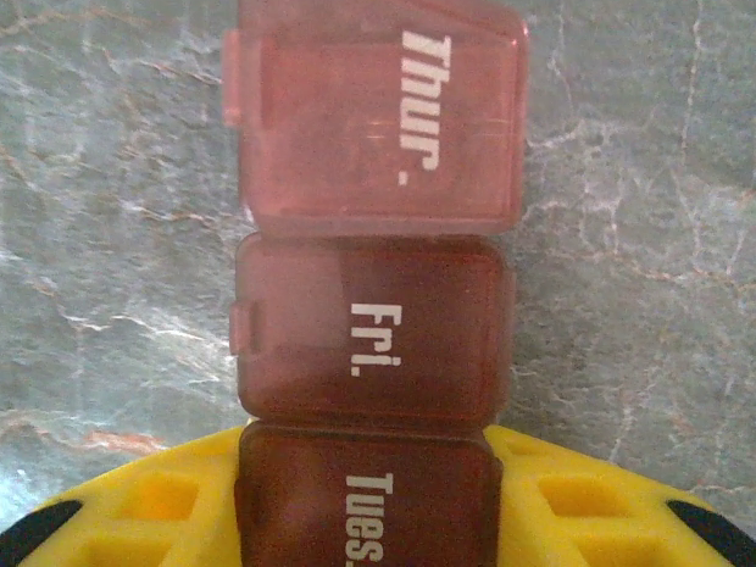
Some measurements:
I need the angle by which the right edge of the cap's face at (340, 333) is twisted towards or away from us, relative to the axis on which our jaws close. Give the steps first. Normal (right, down, forward): (-0.13, 0.16, -0.98)
Line between the fingertips: (1.00, 0.00, 0.01)
Result: 8 degrees towards us
